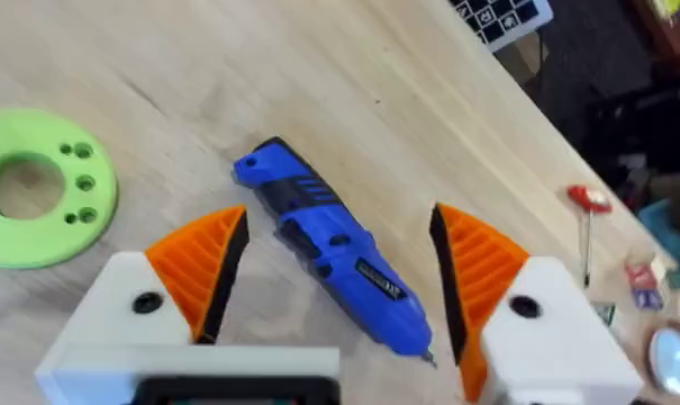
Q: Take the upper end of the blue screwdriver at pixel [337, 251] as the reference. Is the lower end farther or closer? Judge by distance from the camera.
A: Farther
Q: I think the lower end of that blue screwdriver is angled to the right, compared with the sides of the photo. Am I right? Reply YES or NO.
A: YES
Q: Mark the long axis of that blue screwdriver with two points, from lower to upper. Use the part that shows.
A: [426, 365] and [256, 145]
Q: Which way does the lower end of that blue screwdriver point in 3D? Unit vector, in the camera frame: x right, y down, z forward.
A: (0.59, 0.79, 0.16)
